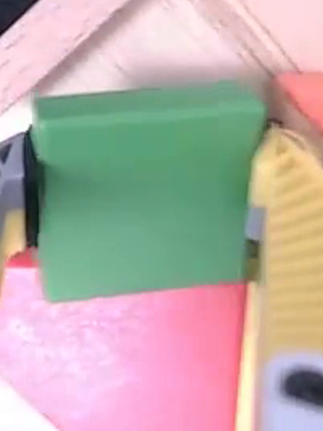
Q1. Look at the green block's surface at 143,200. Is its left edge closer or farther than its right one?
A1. Closer

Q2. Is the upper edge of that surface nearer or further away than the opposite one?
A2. Nearer

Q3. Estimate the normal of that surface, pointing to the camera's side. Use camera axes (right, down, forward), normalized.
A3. x=0.16, y=0.57, z=-0.80

